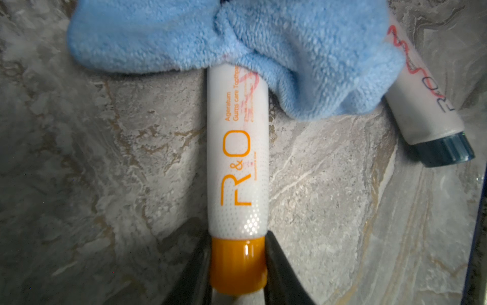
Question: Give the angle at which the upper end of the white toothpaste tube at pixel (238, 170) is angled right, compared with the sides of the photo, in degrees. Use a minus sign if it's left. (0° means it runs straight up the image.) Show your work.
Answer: Ends: upper (240, 63); lower (236, 295)
Result: 1

